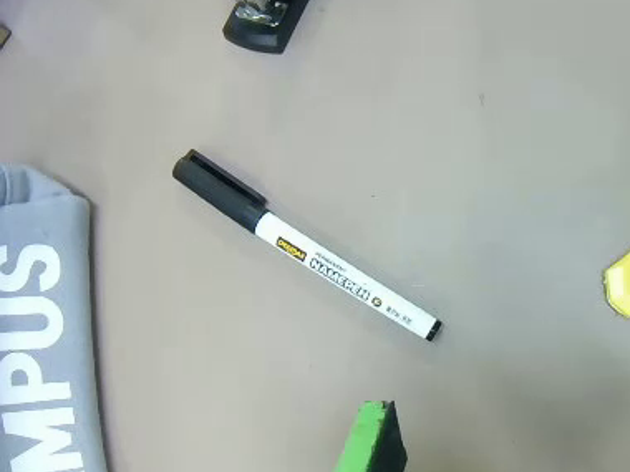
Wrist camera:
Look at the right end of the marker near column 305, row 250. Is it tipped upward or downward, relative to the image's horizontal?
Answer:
down
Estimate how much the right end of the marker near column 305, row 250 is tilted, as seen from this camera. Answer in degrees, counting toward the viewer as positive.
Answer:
13
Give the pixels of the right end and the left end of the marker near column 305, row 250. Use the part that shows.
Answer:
column 436, row 335 and column 178, row 160
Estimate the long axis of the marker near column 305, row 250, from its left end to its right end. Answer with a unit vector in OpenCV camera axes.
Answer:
(0.81, 0.54, -0.22)
